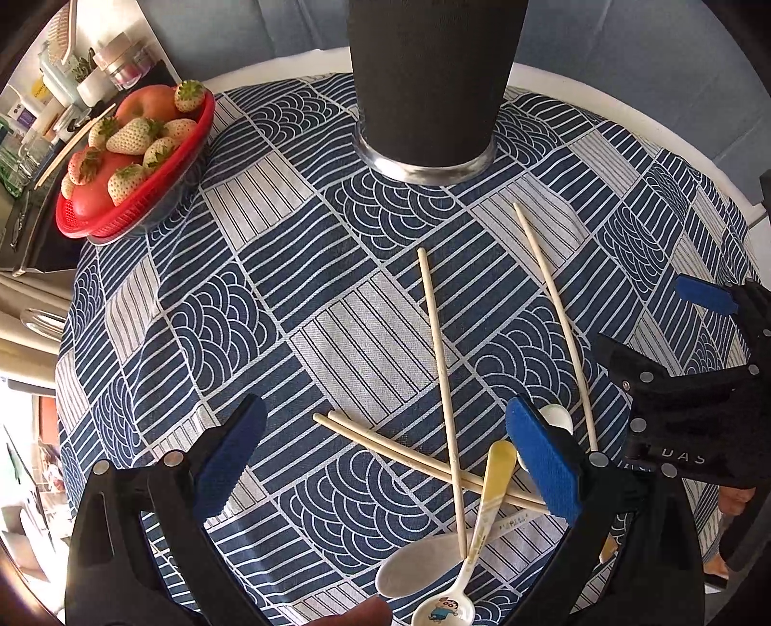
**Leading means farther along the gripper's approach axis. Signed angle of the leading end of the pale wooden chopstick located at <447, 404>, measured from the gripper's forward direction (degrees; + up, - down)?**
57

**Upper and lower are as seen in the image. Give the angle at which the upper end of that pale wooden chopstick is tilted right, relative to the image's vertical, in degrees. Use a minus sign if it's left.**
-8

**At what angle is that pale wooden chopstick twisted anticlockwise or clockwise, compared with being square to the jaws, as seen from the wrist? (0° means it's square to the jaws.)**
8 degrees anticlockwise

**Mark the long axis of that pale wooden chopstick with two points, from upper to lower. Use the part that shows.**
<420, 247> and <463, 558>

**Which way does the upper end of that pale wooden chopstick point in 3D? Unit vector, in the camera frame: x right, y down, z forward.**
[-0.12, -0.95, 0.30]

